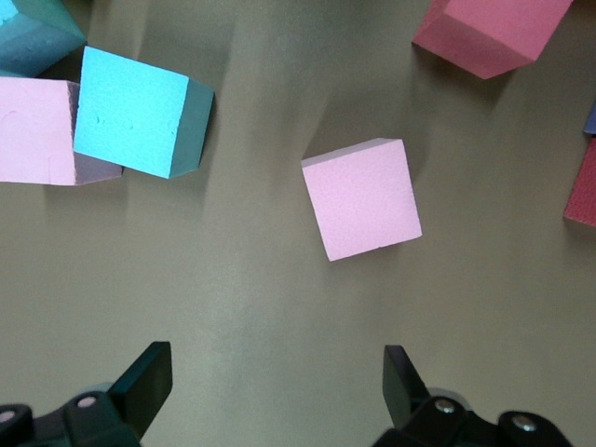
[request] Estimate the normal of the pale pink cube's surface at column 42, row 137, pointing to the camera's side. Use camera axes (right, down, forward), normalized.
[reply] (-0.02, 0.23, -0.97)
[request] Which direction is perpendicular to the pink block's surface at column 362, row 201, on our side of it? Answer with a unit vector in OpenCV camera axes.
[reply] (-0.03, 0.23, -0.97)
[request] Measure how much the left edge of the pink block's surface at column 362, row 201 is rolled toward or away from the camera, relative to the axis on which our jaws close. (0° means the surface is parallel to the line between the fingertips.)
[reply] 2 deg away
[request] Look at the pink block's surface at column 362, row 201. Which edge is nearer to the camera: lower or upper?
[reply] upper
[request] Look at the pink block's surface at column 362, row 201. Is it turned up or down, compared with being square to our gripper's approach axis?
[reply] down
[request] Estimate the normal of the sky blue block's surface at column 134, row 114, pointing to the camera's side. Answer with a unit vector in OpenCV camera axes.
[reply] (-0.02, 0.23, -0.97)
